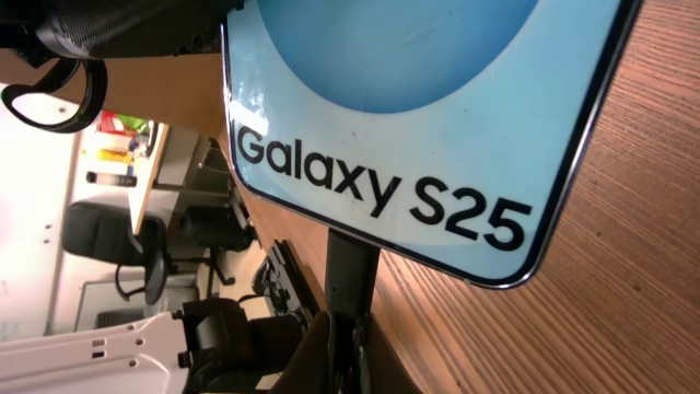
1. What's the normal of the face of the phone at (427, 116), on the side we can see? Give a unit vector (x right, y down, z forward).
[-0.51, 0.30, -0.80]
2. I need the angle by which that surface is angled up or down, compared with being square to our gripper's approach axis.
4° up
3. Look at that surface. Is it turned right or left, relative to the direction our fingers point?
left
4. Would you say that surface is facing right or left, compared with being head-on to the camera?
left
